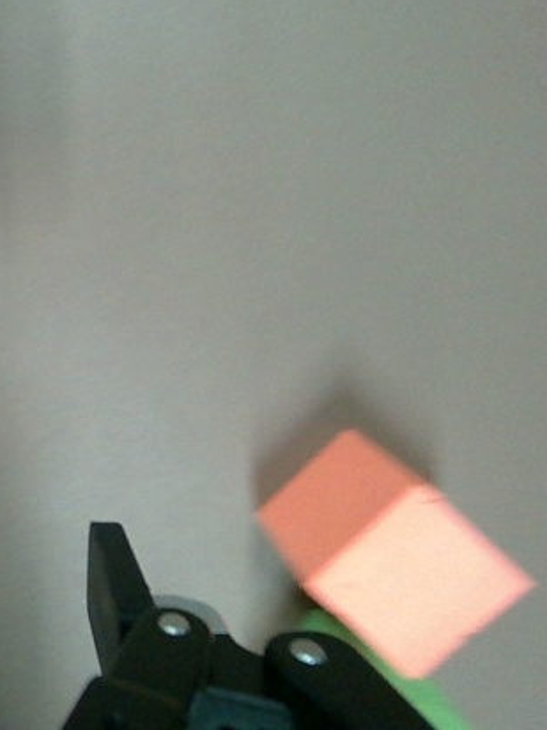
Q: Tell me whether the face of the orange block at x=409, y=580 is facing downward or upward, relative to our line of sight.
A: Downward.
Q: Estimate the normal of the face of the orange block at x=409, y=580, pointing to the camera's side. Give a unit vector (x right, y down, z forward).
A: [0.33, 0.23, -0.92]
